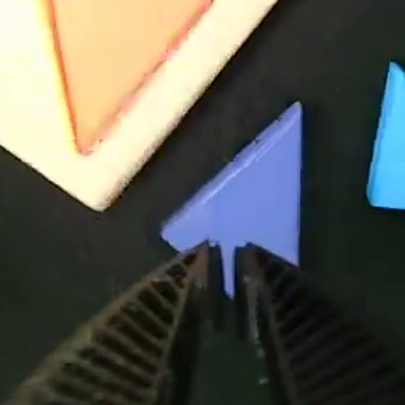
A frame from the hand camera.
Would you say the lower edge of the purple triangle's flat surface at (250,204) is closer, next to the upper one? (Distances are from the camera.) no
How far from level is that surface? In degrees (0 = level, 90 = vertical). 3°
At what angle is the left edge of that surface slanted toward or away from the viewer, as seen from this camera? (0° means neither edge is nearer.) away from the viewer by 5°
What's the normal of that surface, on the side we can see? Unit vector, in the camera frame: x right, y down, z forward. (-0.15, 0.41, -0.90)
